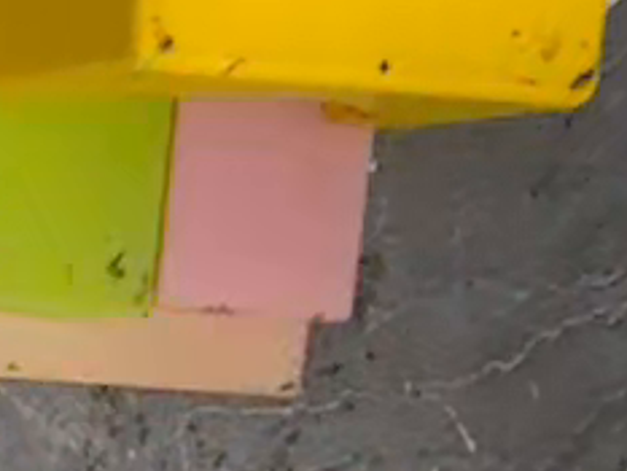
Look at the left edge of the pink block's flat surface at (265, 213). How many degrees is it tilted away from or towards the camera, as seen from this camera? towards by 42 degrees
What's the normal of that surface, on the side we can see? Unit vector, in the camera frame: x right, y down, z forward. x=0.69, y=0.02, z=-0.72
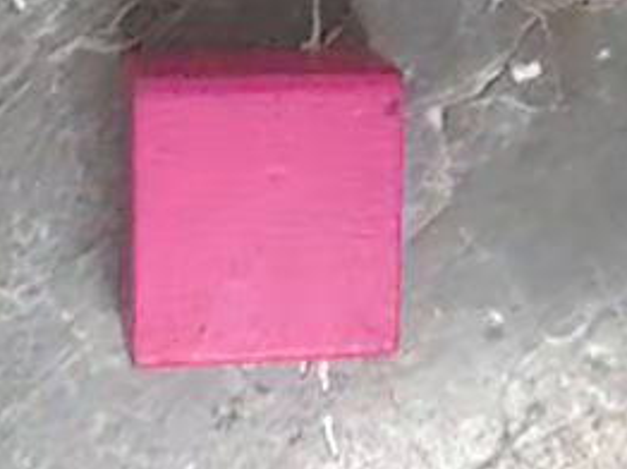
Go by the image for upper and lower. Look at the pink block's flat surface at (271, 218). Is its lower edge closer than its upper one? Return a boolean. false
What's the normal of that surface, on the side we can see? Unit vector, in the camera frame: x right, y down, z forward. x=0.18, y=0.26, z=-0.95
